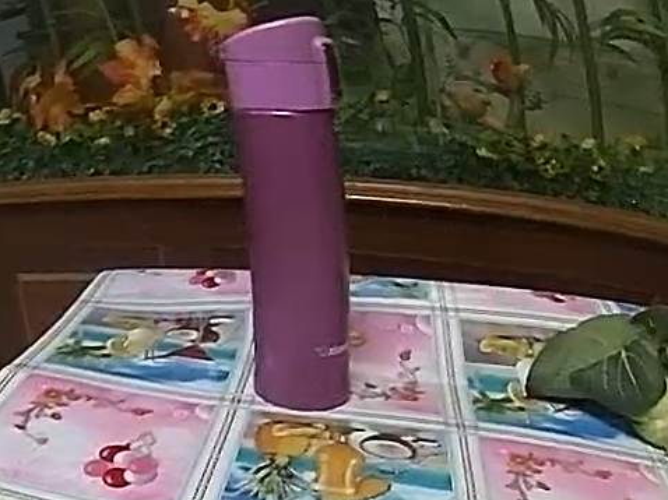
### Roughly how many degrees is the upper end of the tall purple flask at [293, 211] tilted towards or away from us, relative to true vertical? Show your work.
Ends: upper [268, 15]; lower [298, 410]
Axis, lower to upper (right, down, forward): (0.02, -0.97, -0.24)
Up: (0.07, -0.97, -0.23)
Result: 0°

